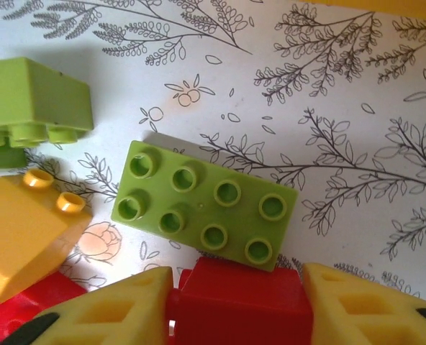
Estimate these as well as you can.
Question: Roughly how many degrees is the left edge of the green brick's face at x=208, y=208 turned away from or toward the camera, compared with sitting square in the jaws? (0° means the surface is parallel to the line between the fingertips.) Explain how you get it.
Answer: Normal (right, down, forward): [-0.16, 0.01, -0.99]
Line between the fingertips: [1.00, -0.02, -0.07]
Result: away by 5 deg

